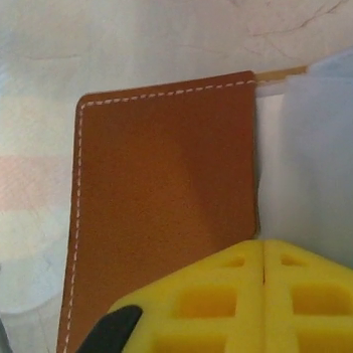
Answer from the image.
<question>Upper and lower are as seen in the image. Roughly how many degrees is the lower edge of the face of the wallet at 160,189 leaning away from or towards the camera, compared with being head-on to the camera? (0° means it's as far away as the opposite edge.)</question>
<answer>Away from the camera by 3°.</answer>
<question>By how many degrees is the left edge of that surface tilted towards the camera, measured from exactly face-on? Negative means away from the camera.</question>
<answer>-29</answer>
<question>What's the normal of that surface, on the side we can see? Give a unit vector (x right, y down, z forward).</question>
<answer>[-0.45, 0.01, -0.89]</answer>
